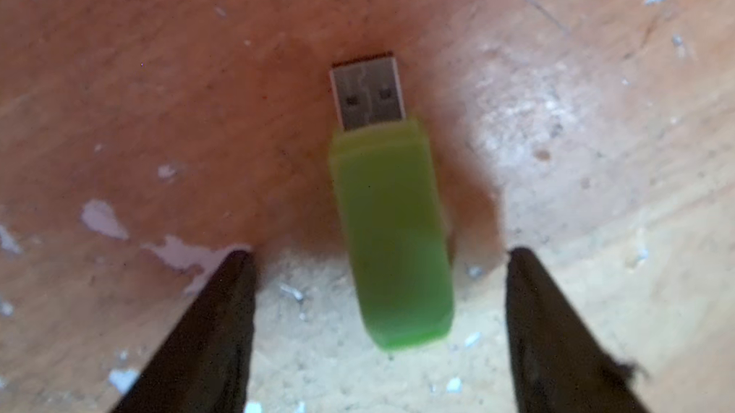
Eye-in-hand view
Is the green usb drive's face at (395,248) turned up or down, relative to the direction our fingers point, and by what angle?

21 degrees up

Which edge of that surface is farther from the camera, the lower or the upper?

Lower

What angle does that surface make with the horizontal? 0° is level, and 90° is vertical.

6 degrees

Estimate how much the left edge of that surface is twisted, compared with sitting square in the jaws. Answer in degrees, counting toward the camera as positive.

1

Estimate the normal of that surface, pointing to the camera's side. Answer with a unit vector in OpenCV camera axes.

[0.00, 0.47, -0.88]

